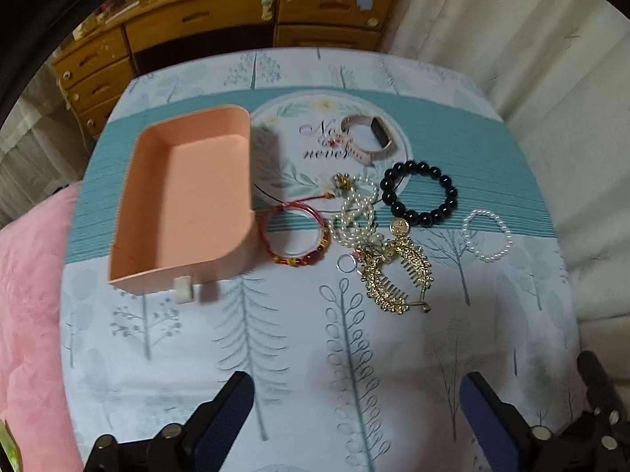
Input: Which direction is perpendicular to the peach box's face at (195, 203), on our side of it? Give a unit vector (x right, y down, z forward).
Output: (0.08, -0.41, -0.91)
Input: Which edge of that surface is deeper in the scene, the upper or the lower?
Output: Upper
